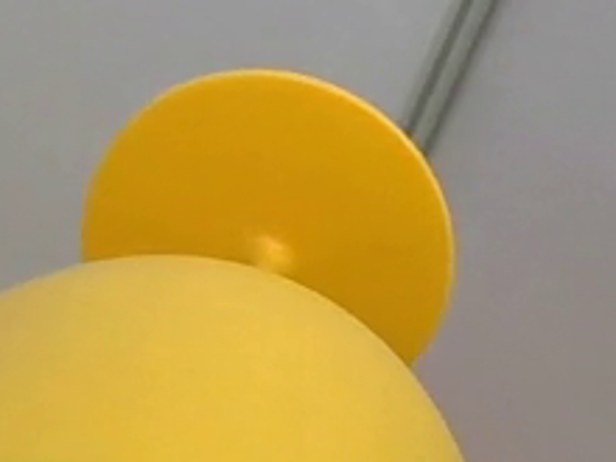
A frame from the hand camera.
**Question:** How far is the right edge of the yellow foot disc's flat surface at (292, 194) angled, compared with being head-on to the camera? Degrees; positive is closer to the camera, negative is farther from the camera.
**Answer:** 7

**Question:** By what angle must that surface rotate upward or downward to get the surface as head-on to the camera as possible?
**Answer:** turn it 11° up

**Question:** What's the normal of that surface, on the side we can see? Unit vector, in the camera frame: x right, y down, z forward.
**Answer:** [-0.11, 0.21, -0.97]

